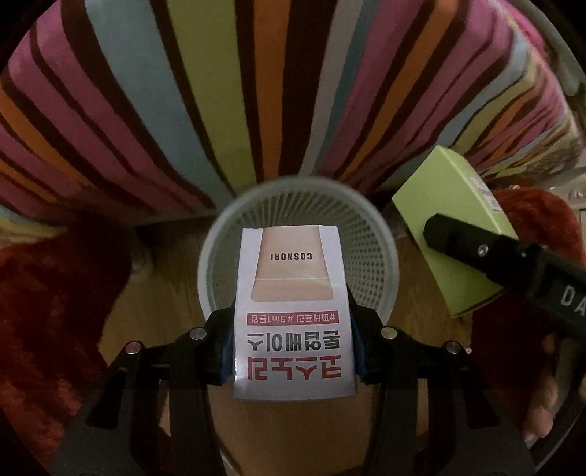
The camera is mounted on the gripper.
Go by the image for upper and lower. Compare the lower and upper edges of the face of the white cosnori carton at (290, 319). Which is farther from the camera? upper
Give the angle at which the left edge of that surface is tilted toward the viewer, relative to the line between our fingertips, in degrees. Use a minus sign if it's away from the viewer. 0
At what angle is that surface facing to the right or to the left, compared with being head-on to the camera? 0°
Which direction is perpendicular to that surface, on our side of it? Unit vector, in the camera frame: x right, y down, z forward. (0.01, -0.53, -0.85)
